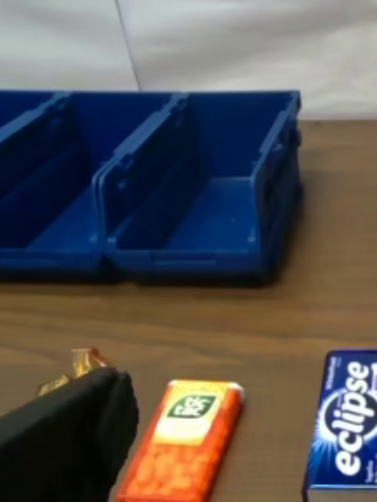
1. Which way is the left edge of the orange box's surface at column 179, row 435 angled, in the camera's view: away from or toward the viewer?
away
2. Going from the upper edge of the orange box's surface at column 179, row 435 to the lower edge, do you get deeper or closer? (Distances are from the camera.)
closer
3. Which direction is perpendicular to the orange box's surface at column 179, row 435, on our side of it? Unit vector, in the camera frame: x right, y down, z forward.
[-0.21, -0.79, -0.58]
